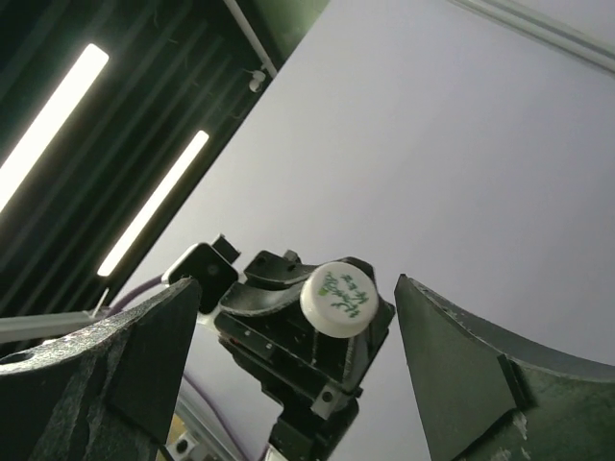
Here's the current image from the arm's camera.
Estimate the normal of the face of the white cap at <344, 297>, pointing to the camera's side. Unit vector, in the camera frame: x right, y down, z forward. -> [0.07, -0.52, -0.85]
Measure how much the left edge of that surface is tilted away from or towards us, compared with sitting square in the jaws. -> Towards by 3 deg
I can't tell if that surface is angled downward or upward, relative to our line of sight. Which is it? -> Up
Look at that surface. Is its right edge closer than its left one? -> No
